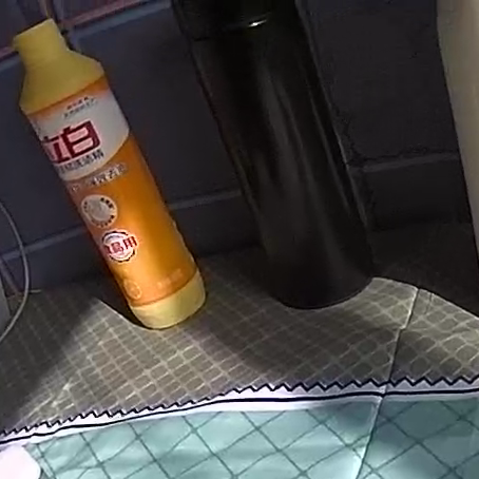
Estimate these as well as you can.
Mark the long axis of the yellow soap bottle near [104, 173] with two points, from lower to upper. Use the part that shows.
[180, 322] and [30, 28]
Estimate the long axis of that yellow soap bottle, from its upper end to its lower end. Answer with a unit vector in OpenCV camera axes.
(0.37, 0.86, 0.35)
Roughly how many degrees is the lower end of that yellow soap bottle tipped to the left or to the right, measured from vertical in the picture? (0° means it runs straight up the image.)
Right by 27°.
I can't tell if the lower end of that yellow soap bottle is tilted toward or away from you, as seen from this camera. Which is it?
Away.
